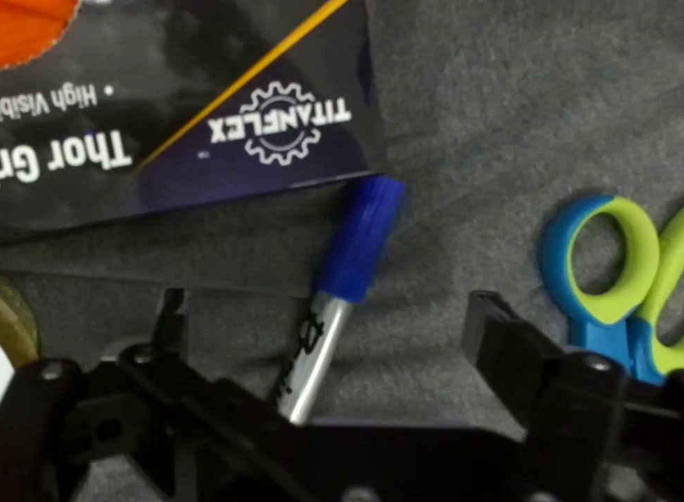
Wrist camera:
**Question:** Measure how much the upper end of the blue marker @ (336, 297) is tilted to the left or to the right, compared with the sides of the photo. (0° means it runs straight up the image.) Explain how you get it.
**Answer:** Ends: upper (385, 176); lower (286, 419)
Result: to the right by 22 degrees

